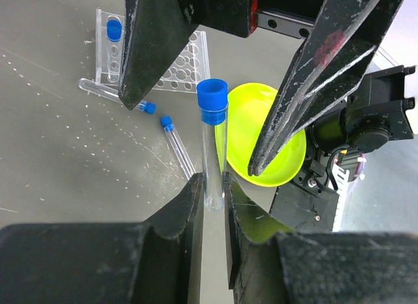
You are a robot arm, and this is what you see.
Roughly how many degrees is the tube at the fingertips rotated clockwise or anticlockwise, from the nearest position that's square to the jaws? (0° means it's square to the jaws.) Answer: Anticlockwise by 1°.
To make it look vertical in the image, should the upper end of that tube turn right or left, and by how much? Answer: Turn it right by 2°.
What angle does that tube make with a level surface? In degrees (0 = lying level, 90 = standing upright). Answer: 50°.
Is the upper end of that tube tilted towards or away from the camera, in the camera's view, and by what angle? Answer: Towards by 48°.
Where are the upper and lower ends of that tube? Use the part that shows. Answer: 212,79 and 216,210
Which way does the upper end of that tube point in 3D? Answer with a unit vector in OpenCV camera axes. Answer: [-0.04, -0.70, -0.72]
